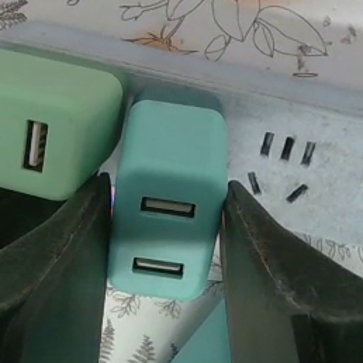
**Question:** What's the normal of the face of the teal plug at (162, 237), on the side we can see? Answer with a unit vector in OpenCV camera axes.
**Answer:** [-0.06, 0.49, -0.87]

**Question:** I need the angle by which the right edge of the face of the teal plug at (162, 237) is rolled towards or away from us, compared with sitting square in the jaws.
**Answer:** 4° towards

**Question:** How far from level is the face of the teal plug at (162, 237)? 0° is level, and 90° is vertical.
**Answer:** 5°

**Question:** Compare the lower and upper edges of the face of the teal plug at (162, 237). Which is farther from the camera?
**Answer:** lower

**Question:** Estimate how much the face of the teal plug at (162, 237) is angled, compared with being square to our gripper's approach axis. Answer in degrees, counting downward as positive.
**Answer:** -26

